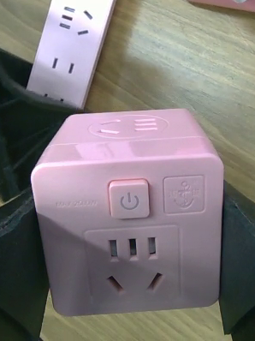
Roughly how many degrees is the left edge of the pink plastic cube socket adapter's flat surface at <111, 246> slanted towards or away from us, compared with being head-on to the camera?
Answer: 3° away from us
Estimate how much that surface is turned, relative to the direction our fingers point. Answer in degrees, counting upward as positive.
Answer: 36
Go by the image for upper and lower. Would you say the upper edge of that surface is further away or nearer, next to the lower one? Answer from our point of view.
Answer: nearer
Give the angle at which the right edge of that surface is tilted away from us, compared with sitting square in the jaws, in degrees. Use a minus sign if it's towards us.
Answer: 3
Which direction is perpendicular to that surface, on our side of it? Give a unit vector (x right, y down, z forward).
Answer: (-0.01, 0.33, -0.94)
